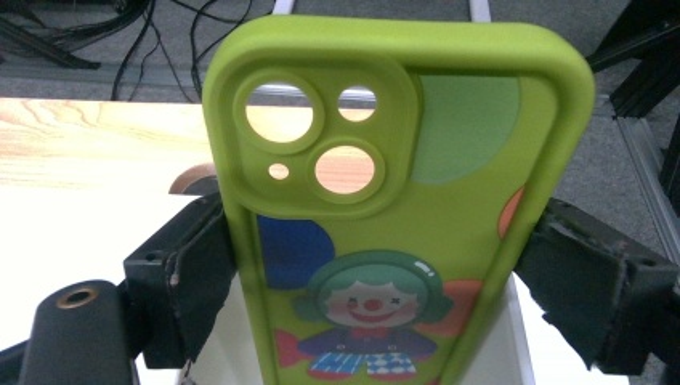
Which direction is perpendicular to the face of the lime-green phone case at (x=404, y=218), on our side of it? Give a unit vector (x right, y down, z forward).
[-0.01, 0.54, -0.84]

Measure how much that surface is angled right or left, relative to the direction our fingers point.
1 degree left

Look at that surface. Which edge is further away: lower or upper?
the lower edge

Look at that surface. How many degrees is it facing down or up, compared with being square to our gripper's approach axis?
15 degrees down

